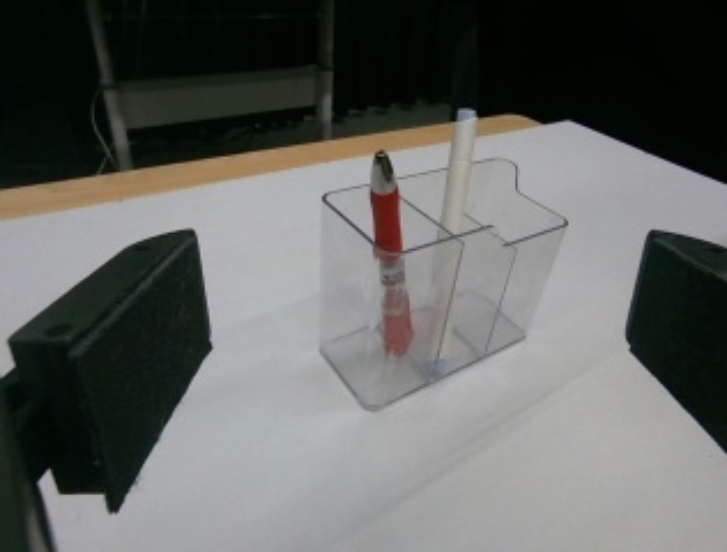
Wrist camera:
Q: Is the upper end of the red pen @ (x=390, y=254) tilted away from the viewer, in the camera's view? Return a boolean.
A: False
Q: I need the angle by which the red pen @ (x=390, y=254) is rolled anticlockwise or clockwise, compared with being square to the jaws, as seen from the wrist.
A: 6 deg anticlockwise
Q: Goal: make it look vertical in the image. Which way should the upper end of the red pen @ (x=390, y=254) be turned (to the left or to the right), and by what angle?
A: Turn it 6 deg right
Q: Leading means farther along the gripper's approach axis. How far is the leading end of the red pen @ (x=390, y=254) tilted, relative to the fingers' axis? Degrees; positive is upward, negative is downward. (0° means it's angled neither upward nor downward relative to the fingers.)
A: -70
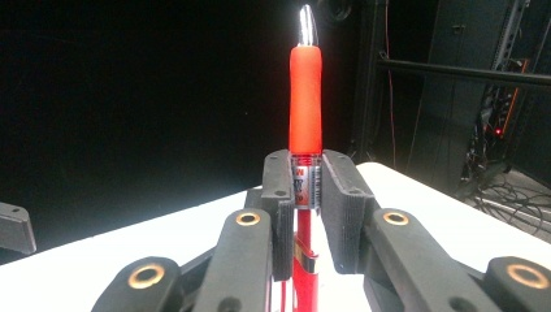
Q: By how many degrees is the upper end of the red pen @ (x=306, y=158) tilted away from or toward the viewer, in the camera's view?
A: 7 deg toward
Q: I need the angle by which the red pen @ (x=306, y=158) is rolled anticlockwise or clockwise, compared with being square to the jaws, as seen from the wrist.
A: 1 deg anticlockwise
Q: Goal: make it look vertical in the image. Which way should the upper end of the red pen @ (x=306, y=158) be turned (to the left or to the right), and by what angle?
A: 0 deg
